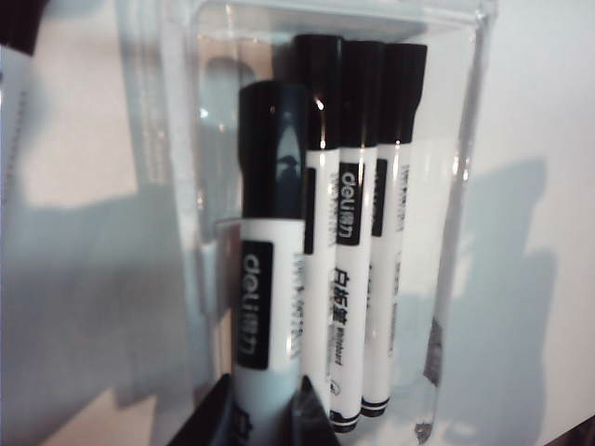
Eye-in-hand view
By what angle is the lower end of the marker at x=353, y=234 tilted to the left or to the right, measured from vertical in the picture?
3° left
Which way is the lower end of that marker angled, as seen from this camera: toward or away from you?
away
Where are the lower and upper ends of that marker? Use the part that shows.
x=344, y=432 and x=363, y=41
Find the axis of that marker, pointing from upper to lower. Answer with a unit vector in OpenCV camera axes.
x=0.00, y=0.95, z=0.33
